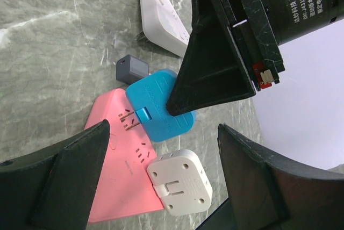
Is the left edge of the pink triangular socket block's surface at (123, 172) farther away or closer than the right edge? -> Closer
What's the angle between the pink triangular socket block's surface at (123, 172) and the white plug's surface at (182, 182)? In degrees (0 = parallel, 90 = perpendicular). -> 86 degrees
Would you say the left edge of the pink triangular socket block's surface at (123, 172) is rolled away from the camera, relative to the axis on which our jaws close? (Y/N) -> N
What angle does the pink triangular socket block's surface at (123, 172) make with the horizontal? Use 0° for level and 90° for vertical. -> 10 degrees
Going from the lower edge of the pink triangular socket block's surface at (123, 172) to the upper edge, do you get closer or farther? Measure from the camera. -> Farther
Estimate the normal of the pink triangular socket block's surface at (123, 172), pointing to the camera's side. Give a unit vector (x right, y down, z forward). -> (0.84, -0.29, -0.45)
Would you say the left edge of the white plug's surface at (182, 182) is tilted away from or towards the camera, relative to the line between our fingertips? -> Away
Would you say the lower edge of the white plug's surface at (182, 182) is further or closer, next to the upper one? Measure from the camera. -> Further
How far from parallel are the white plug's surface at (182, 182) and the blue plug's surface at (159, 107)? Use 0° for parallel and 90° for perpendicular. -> 5 degrees
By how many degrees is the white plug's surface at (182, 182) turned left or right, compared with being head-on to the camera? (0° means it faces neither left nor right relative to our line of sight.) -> 19 degrees left
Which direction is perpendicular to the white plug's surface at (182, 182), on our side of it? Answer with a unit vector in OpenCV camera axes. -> (-0.32, 0.27, -0.91)
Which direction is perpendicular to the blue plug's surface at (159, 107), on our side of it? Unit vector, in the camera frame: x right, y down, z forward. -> (-0.24, 0.30, -0.92)
